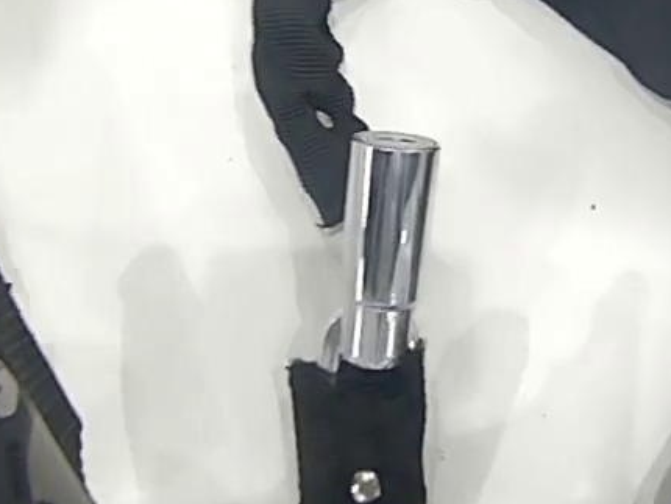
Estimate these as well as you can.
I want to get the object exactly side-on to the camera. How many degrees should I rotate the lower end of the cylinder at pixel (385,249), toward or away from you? turn it toward me by 16°
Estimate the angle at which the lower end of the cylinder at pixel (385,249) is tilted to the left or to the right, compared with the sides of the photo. left by 5°
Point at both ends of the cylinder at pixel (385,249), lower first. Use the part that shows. (374,368) and (396,132)
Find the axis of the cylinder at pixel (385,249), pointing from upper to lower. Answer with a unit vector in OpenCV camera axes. x=-0.07, y=0.96, z=0.27
